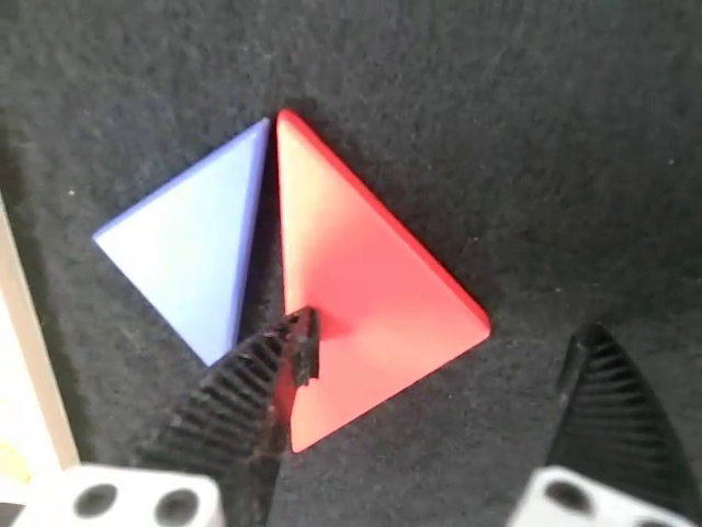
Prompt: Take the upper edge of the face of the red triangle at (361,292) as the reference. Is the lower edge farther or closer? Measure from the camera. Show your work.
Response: Normal (right, down, forward): x=-0.05, y=0.49, z=-0.87
Result: Farther.

